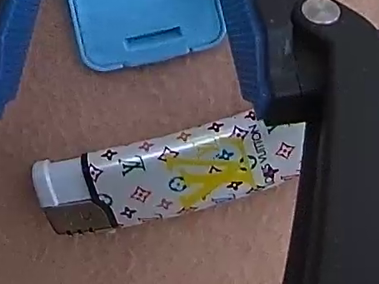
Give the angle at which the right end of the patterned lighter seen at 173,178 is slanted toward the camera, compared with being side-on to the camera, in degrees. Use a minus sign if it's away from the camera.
4
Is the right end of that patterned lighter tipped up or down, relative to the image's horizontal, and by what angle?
up by 14°
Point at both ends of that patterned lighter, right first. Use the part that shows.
306,134 and 35,203
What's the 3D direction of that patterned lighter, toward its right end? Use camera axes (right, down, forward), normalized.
x=0.96, y=-0.28, z=-0.01
